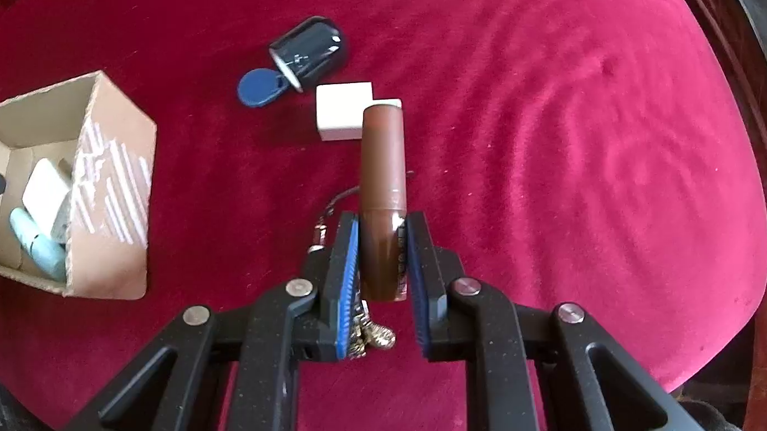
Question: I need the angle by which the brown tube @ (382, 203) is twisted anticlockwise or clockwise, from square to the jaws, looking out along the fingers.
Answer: 0 deg

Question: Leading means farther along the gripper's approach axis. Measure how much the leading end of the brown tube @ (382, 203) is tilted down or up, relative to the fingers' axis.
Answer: 51 deg up

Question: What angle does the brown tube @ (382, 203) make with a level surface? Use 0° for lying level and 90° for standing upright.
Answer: 3 deg

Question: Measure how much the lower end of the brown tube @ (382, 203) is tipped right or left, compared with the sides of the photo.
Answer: 0 deg

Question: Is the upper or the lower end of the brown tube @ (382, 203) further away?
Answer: Upper

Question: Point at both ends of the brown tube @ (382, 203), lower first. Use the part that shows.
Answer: (382, 301) and (382, 105)

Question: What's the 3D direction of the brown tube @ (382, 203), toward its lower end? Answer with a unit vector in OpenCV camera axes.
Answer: [0.00, 0.98, -0.19]

